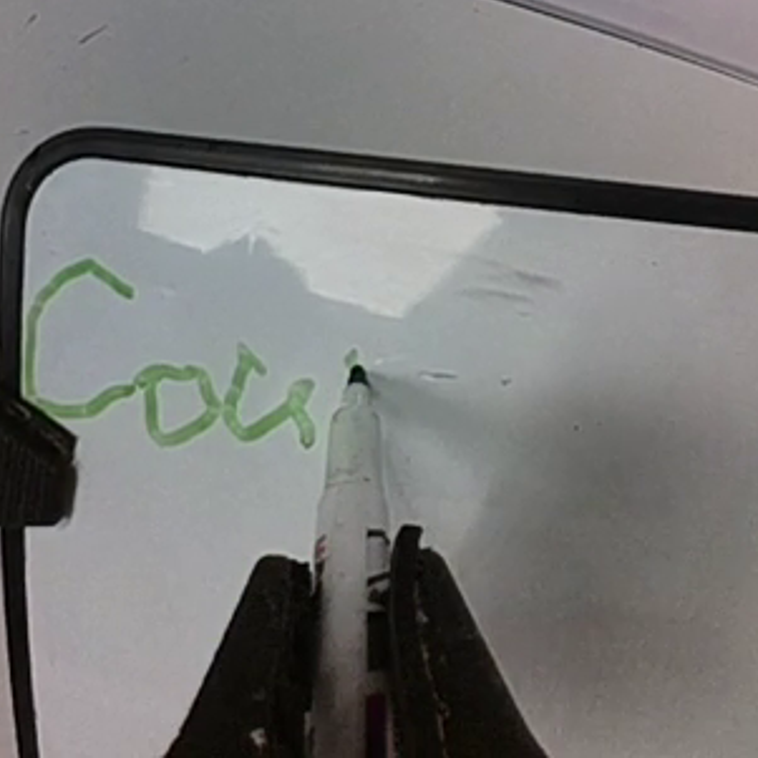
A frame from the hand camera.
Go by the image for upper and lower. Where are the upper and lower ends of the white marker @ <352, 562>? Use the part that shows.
<357, 366> and <346, 757>

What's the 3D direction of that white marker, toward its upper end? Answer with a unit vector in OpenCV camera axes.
[-0.01, -0.39, 0.92]

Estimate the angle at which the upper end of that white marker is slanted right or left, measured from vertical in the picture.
Right by 2°

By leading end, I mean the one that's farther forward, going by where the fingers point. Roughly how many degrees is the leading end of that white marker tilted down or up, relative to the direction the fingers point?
Down by 18°

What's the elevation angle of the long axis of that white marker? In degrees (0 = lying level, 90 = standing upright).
29°

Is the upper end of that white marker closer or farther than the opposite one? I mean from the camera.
Farther

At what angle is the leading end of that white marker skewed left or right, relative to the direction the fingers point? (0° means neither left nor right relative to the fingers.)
Right by 2°

